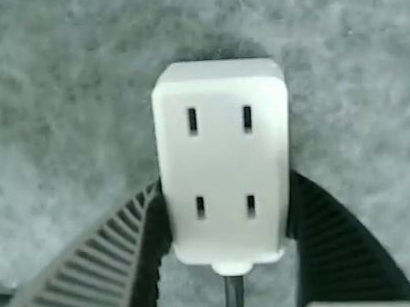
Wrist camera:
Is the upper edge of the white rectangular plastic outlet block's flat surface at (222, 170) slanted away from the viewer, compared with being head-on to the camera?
No.

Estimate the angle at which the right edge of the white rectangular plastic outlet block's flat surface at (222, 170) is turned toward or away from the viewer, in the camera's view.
Toward by 5 degrees.

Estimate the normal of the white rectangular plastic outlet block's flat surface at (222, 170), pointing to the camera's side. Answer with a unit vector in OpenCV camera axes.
[-0.10, 0.43, -0.89]

